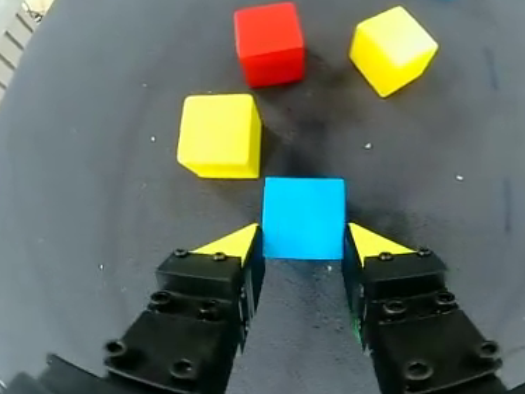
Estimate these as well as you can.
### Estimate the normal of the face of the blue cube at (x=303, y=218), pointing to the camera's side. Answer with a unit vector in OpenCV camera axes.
x=-0.14, y=-0.10, z=-0.99

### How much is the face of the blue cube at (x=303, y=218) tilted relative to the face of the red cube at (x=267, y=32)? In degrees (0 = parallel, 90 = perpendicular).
1 degree

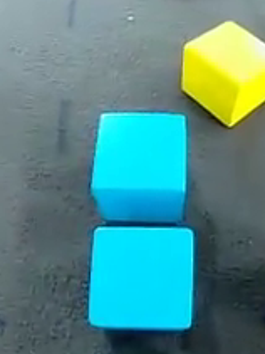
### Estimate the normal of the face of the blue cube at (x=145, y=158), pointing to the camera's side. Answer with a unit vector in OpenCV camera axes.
x=-0.07, y=-0.46, z=-0.89

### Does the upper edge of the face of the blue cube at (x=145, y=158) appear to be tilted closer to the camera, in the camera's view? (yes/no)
no

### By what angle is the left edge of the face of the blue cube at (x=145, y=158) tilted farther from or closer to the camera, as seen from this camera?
2 degrees farther

